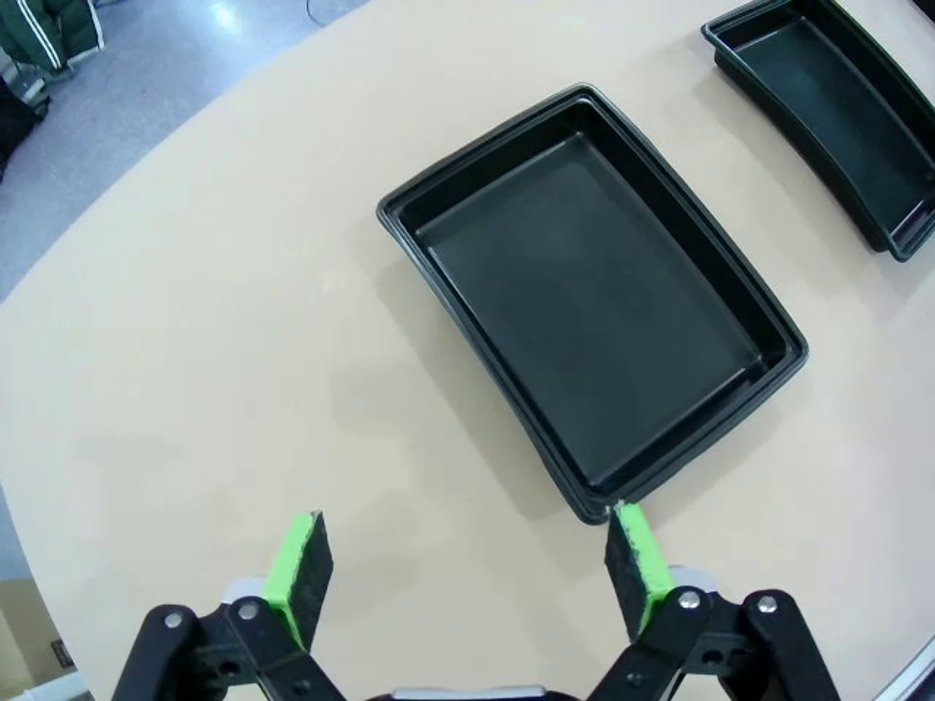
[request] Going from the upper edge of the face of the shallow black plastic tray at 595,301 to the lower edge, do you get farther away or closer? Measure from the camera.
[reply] Closer
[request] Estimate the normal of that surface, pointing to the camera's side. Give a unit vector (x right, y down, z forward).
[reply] (-0.11, -0.19, -0.98)
